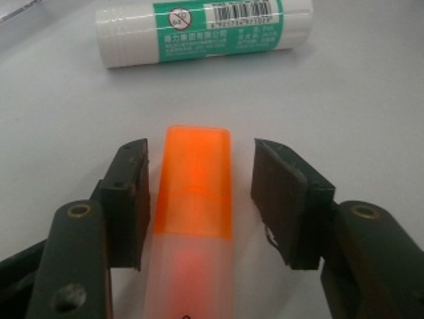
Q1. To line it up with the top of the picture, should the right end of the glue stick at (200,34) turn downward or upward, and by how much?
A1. Turn it 4 degrees down.

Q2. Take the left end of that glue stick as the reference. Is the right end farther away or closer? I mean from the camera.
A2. Farther away.

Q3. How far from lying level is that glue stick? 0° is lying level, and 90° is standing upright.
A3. 1 degree.

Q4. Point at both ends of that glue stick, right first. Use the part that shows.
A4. (311,27) and (98,41)

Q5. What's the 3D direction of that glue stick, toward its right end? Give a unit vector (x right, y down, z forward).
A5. x=0.97, y=-0.10, z=0.21

